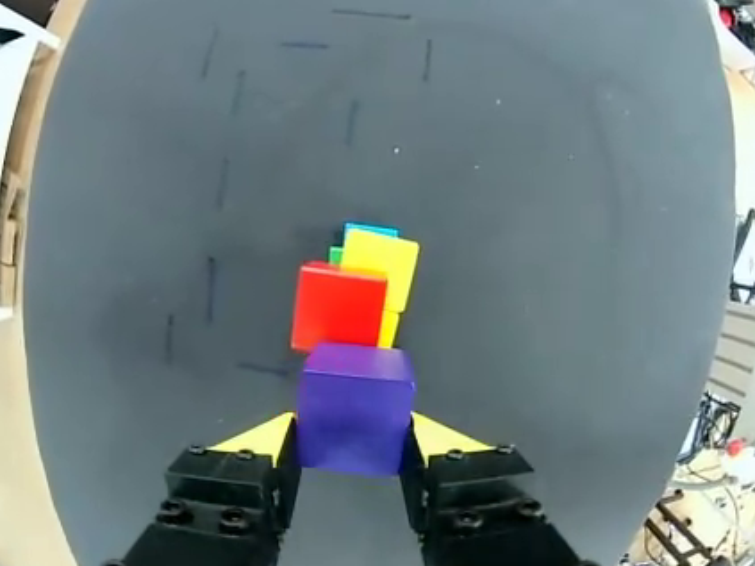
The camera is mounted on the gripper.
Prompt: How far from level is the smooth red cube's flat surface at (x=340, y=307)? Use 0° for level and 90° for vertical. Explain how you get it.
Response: Normal (right, down, forward): (0.00, 0.12, -0.99)
Up: (0.02, 0.10, -0.99)
Result: 2°.

